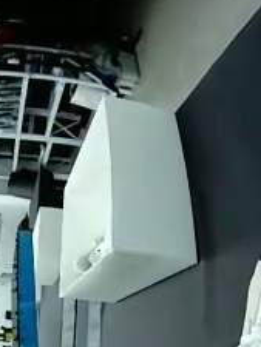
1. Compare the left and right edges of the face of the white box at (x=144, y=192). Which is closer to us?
left
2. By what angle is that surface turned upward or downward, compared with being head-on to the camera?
31 degrees up
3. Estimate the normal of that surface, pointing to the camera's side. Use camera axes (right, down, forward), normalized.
[0.42, -0.51, -0.75]
